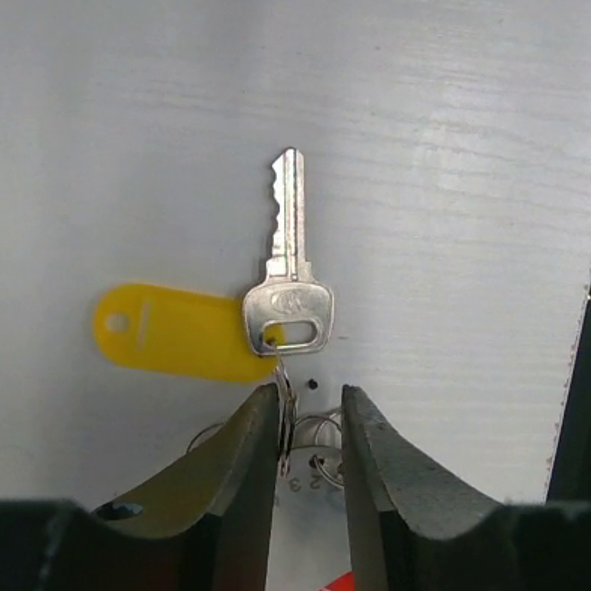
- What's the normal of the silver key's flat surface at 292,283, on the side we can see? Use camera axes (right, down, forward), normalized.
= x=0.17, y=0.22, z=-0.96
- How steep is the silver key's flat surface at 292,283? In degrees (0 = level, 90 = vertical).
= 2°
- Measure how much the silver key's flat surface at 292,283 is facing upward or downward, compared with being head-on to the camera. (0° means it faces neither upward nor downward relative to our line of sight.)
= down by 12°
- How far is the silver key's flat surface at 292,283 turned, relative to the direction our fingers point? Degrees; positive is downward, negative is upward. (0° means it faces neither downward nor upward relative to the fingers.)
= -34
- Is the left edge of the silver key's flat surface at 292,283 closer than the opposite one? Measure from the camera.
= yes
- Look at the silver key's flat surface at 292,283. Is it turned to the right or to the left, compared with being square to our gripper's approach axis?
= right
